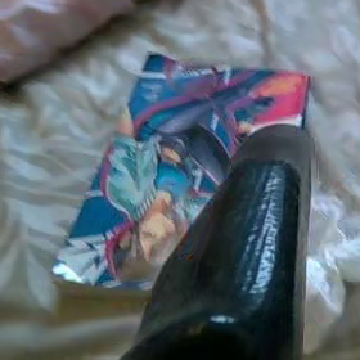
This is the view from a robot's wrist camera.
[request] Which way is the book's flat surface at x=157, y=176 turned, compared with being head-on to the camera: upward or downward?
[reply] upward
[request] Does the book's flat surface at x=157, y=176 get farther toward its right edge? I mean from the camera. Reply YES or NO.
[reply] NO
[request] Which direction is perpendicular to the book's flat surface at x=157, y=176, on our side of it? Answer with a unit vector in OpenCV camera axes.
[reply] [-0.18, -0.54, -0.82]
